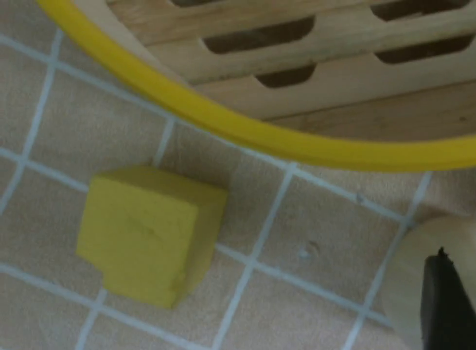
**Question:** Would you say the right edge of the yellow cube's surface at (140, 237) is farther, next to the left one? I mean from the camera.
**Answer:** no

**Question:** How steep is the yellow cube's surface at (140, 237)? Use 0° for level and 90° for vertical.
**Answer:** 6 degrees

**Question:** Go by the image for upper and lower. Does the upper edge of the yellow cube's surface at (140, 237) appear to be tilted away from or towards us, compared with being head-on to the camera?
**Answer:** towards

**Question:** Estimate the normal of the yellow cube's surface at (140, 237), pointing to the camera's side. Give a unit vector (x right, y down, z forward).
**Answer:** [-0.27, 0.11, -0.96]

